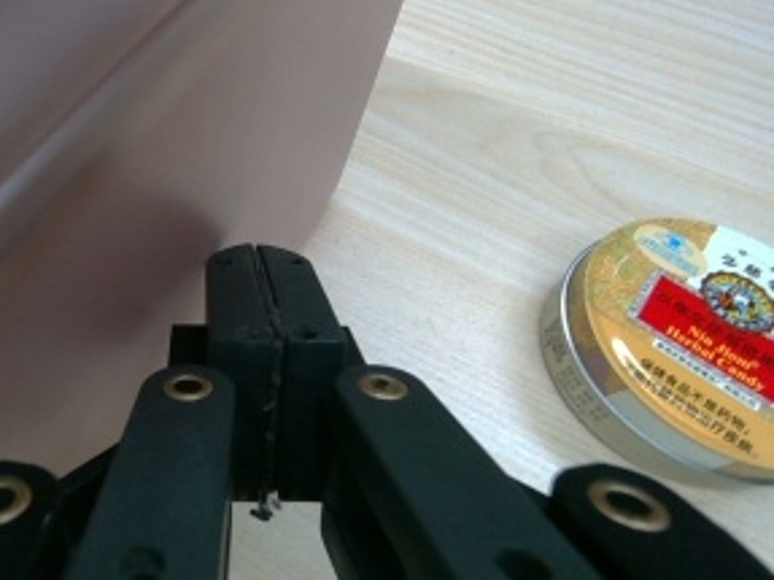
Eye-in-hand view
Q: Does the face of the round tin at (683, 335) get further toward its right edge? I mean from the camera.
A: yes
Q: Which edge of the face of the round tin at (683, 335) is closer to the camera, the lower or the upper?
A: the lower edge
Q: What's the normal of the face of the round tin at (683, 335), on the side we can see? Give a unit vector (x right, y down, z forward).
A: x=0.27, y=-0.49, z=-0.83
